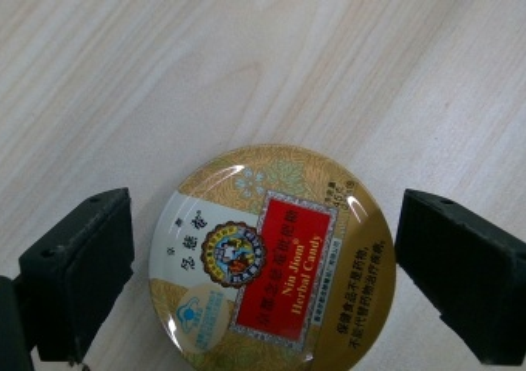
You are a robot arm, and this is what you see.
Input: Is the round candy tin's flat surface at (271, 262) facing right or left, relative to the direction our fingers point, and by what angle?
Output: 1 degree right
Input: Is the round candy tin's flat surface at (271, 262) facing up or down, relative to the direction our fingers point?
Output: up
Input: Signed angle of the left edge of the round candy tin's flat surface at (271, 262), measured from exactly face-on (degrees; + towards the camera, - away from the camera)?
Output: 7
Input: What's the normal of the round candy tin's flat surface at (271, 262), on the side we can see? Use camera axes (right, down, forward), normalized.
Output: x=0.09, y=-0.10, z=-0.99
